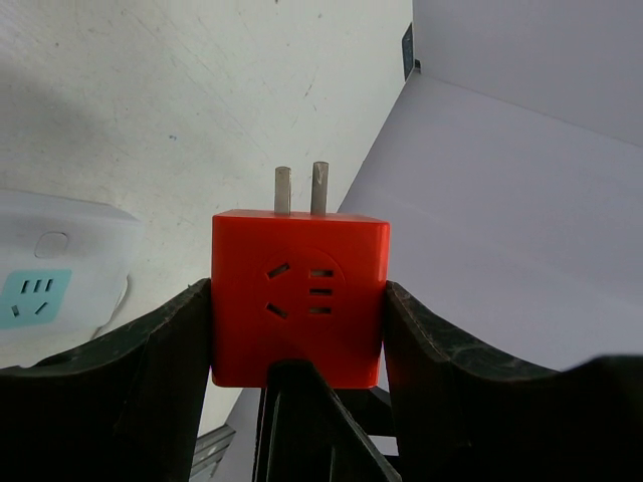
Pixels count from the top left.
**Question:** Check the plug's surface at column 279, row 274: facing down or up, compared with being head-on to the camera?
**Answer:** down

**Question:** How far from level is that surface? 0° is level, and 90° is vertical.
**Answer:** 63 deg

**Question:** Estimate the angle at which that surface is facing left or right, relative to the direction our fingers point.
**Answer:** 7 deg right

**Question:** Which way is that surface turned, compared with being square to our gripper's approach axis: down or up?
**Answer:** up

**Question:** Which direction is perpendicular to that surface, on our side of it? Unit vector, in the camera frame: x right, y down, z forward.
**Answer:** [0.10, 0.14, -0.98]

